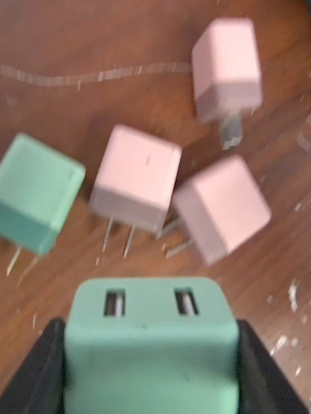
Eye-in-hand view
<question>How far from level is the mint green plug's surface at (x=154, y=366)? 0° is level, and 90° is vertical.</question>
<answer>13 degrees</answer>
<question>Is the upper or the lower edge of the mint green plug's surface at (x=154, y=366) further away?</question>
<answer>lower</answer>
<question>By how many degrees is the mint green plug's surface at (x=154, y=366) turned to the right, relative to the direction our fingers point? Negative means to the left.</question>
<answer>3</answer>
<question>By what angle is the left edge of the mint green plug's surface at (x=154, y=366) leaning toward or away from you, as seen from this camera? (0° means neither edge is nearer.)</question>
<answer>5 degrees toward</answer>
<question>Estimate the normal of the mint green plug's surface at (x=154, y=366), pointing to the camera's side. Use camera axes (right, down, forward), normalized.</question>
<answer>x=0.08, y=0.25, z=-0.97</answer>
